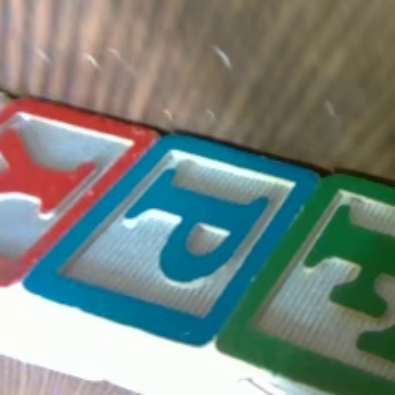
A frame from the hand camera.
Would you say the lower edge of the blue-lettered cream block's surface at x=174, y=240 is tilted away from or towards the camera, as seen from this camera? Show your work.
Normal (right, down, forward): x=-0.37, y=-0.50, z=-0.78
Result: Towards.
